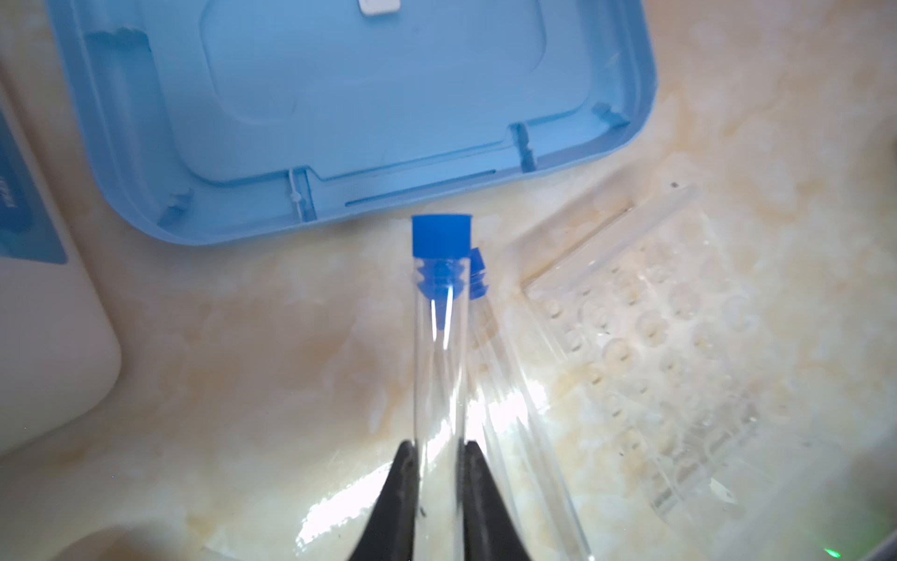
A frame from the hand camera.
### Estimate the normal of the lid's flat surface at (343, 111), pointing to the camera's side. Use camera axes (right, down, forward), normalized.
(0.17, -0.03, -0.98)

